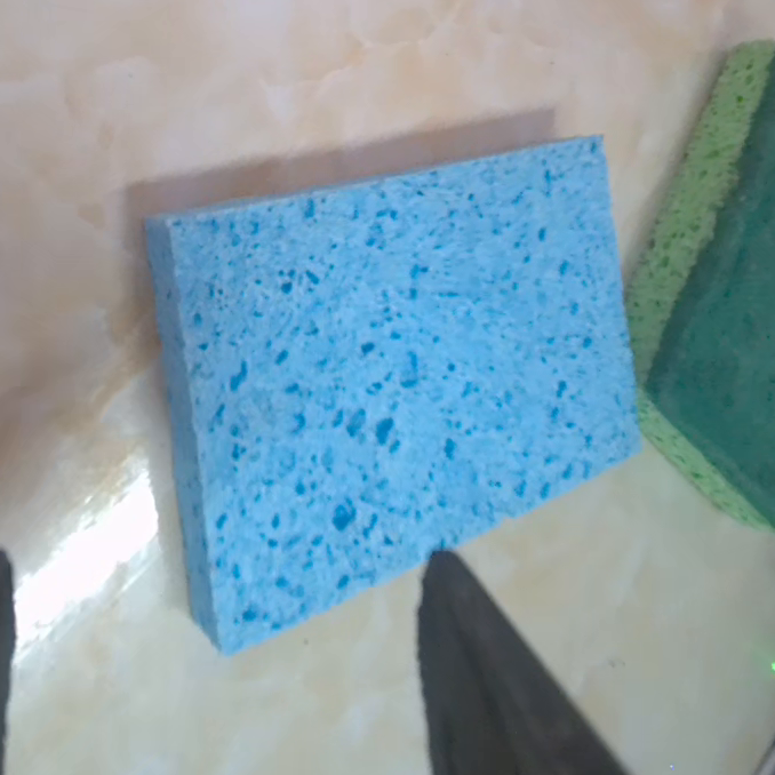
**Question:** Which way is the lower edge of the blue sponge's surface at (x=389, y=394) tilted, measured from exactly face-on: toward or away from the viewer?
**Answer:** away

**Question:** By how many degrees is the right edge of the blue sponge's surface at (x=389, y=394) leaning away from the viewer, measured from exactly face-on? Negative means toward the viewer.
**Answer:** 39

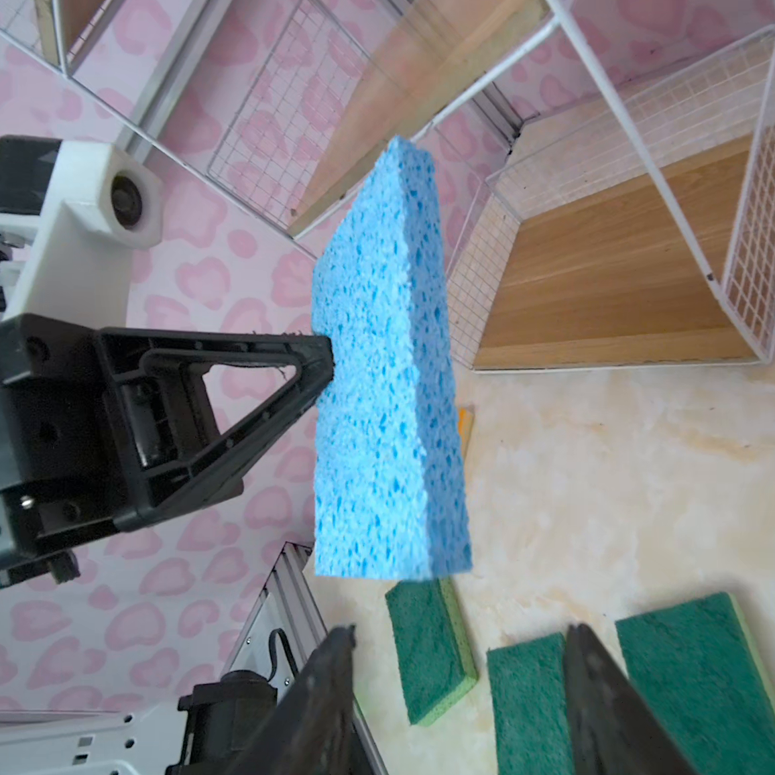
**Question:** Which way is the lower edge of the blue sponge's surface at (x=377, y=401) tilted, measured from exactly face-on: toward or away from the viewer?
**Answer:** toward

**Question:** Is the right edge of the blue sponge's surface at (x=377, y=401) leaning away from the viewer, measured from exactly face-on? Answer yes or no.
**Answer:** no

